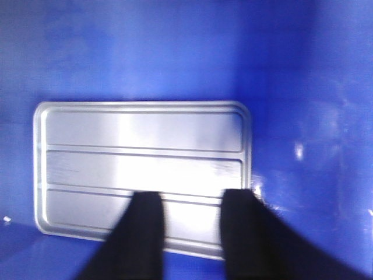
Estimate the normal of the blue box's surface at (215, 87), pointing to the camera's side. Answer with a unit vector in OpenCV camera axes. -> x=-0.28, y=0.04, z=-0.96
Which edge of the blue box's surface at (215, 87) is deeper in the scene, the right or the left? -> Left.
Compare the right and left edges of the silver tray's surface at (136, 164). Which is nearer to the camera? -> Right.
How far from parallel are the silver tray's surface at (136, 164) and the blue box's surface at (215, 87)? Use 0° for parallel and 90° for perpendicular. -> 1 degree.
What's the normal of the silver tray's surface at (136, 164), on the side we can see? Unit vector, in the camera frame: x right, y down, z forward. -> x=-0.27, y=0.05, z=-0.96
